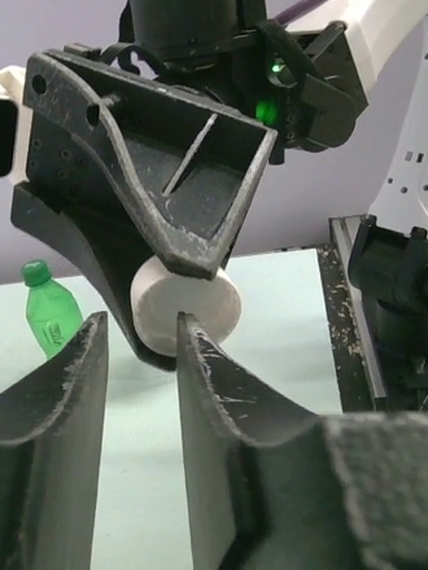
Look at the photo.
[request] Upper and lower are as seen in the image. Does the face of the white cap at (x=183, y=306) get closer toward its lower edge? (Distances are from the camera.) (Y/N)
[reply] N
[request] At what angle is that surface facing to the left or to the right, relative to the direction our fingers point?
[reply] Right by 12°.
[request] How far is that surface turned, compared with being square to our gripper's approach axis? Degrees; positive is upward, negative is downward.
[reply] 24
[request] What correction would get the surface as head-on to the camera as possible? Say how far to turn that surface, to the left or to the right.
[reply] Turn it left by 16°.
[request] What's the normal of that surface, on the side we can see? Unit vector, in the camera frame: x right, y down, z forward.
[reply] (0.29, 0.48, -0.83)
